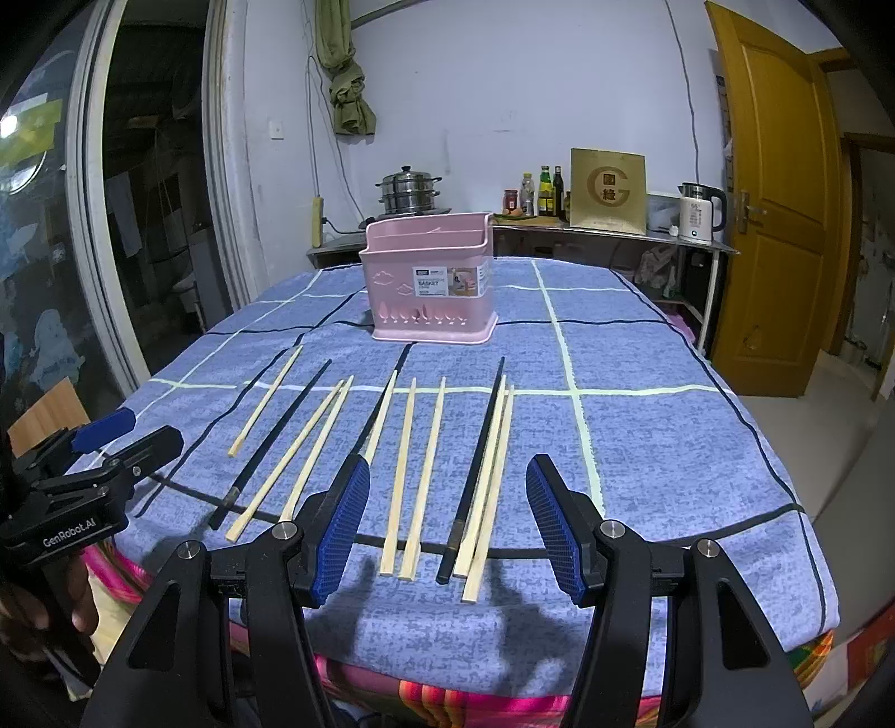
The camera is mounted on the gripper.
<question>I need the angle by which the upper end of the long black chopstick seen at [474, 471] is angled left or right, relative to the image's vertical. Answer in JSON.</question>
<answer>{"direction": "right", "degrees": 15}</answer>
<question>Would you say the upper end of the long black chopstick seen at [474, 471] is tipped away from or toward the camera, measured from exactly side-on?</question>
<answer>away</answer>
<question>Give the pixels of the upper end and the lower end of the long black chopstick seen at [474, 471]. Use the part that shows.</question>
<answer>[503, 356] and [440, 584]</answer>
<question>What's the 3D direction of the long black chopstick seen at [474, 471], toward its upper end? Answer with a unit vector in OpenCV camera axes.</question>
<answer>(0.25, -0.49, 0.83)</answer>
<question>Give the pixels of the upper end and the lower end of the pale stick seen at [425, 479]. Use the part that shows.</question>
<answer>[444, 377] and [406, 580]</answer>
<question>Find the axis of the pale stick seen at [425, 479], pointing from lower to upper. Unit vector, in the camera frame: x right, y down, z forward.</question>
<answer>(0.09, -0.49, 0.86)</answer>
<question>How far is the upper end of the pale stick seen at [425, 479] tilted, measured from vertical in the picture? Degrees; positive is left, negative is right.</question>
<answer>-11</answer>
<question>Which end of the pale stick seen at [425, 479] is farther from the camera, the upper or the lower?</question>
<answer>the upper end</answer>
